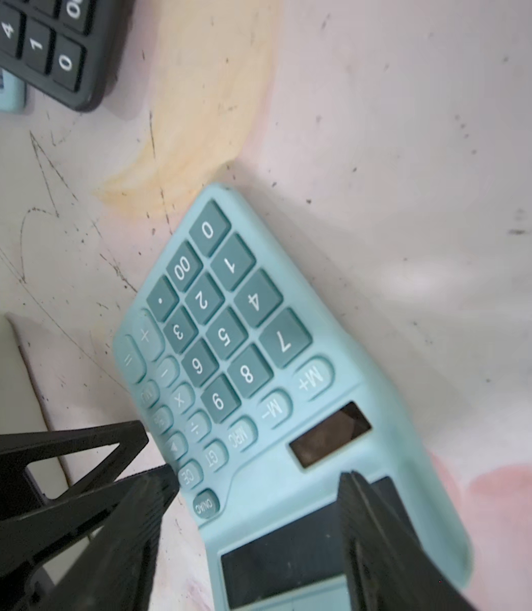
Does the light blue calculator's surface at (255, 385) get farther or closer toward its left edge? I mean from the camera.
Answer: farther
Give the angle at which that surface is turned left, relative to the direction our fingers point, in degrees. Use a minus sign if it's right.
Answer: 37
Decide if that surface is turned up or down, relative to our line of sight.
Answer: down
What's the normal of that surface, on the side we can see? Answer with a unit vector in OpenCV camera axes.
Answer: x=-0.55, y=0.14, z=-0.83
